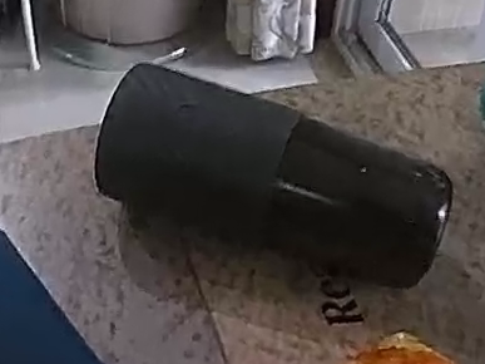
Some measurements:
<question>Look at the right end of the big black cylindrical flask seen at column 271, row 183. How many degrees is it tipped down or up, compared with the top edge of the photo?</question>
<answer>Down by 20 degrees</answer>
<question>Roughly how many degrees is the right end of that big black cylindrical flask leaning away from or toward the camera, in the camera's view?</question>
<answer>Toward by 5 degrees</answer>
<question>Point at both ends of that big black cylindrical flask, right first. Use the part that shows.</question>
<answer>column 441, row 245 and column 100, row 123</answer>
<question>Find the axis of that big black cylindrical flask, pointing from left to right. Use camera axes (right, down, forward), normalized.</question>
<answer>(0.94, 0.33, -0.12)</answer>
